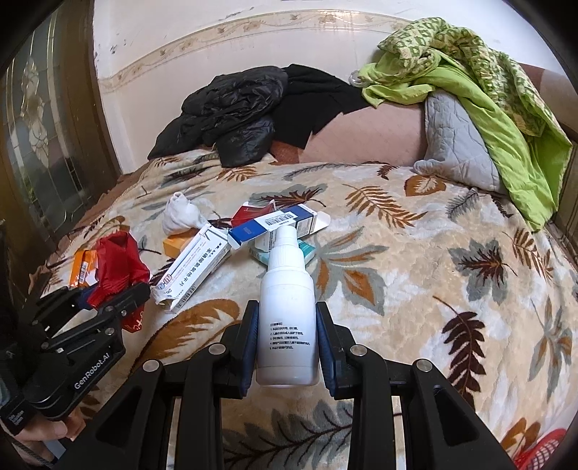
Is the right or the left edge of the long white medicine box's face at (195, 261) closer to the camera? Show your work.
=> Normal (right, down, forward): (-0.18, -0.59, -0.79)
Result: the right edge
